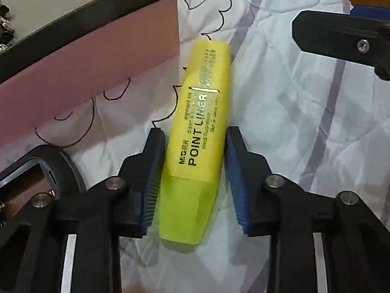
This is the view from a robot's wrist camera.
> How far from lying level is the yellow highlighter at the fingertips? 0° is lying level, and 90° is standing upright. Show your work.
Ends: upper (211, 40); lower (178, 242)
Axis, lower to upper (right, down, forward): (0.16, -0.97, 0.20)
Up: (0.03, -0.19, -0.98)
Result: 1°.
